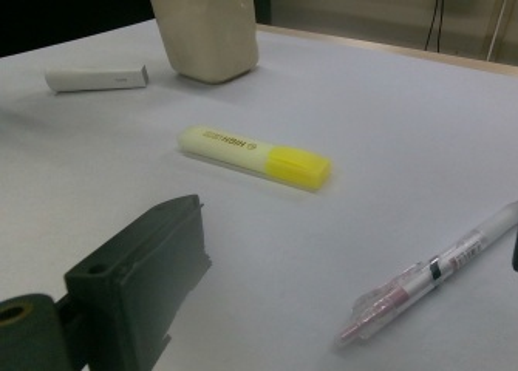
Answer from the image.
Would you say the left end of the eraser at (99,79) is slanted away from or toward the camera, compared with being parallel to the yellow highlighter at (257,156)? toward
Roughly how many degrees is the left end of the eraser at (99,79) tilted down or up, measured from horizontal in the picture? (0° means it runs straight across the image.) 2° down
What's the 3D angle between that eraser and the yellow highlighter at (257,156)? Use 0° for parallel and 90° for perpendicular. 33°
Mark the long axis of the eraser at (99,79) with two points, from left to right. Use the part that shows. (46,81) and (146,78)
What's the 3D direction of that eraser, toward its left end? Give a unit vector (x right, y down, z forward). x=-1.00, y=0.07, z=0.06
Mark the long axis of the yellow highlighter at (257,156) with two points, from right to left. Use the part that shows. (328,177) and (179,133)
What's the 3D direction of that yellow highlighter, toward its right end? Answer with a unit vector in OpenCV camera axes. x=0.83, y=0.28, z=-0.48
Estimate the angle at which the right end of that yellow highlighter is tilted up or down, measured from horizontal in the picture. 17° down
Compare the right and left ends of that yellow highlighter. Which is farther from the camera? left
